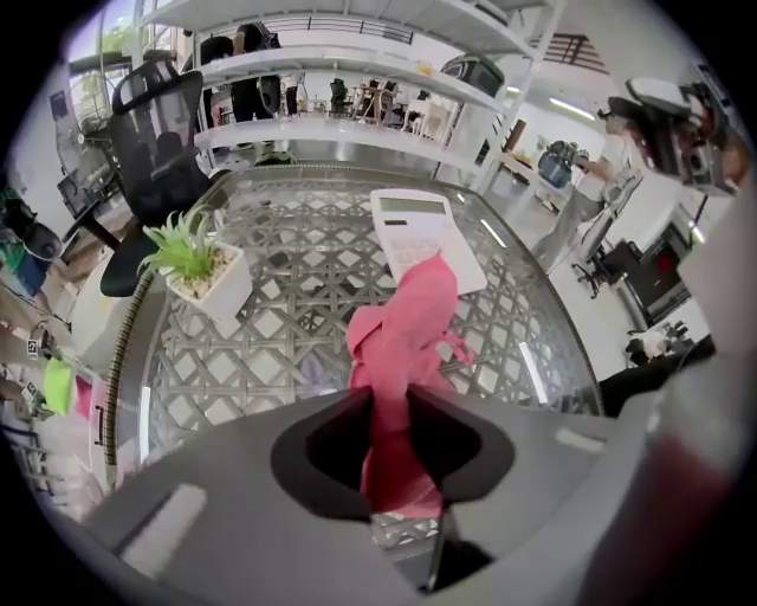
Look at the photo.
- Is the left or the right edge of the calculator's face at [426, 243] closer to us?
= The left edge
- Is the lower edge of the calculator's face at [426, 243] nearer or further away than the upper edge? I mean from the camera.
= Nearer
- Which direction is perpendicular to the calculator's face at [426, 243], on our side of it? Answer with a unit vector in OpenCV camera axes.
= [0.22, -0.35, -0.91]
